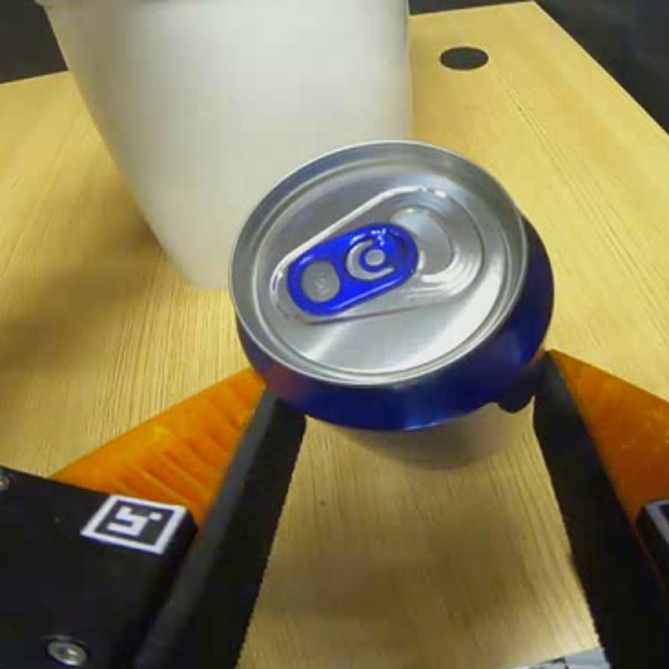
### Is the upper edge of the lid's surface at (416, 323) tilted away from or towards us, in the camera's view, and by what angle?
5° away from us.

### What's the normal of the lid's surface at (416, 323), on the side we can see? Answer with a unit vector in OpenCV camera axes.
(-0.25, -0.07, -0.97)

